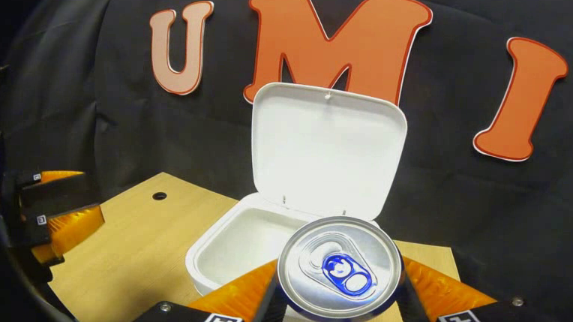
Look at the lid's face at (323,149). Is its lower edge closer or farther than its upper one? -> farther
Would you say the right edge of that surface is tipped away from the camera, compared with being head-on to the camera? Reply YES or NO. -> NO
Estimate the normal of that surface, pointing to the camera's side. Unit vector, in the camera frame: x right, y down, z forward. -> [-0.44, 0.39, -0.81]
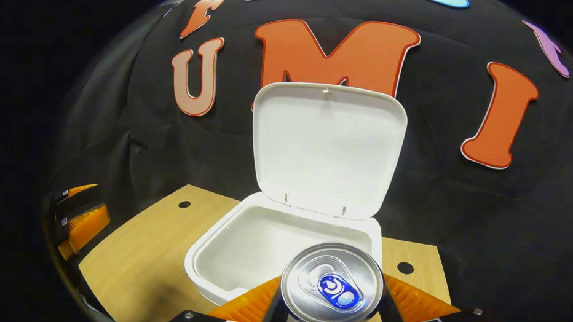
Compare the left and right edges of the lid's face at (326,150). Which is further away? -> left
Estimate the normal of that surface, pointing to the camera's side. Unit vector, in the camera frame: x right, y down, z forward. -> [-0.47, 0.34, -0.81]
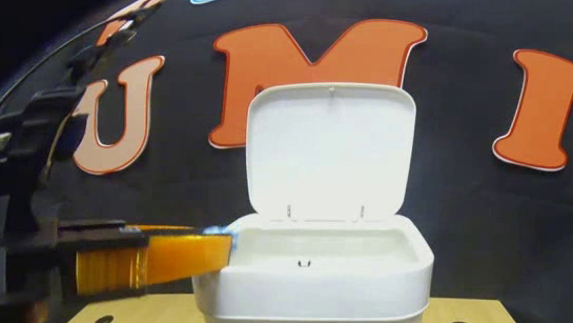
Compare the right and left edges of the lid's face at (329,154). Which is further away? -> left
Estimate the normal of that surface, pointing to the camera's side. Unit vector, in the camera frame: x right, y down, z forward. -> [-0.26, 0.09, -0.96]
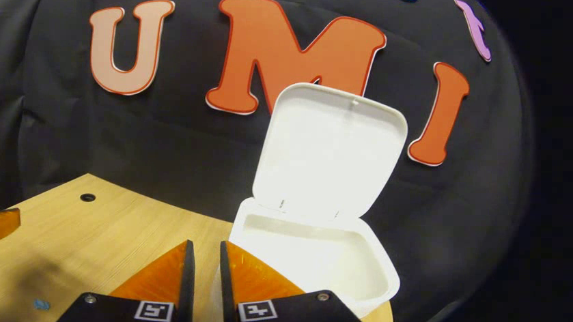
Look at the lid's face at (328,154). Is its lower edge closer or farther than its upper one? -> farther
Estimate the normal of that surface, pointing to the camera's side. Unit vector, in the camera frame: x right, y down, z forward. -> [-0.01, 0.35, -0.94]
